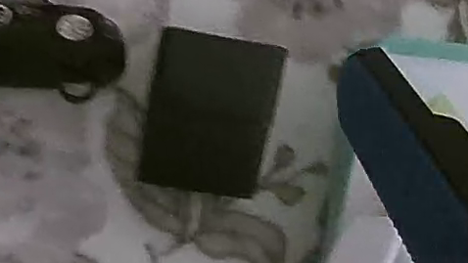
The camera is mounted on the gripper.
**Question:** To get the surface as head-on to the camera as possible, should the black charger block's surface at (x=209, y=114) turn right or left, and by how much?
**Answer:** Turn it 16 deg left.

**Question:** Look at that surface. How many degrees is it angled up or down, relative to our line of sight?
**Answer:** 2 deg down.

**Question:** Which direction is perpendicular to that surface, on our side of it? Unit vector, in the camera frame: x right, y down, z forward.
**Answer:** x=0.31, y=0.06, z=-0.95

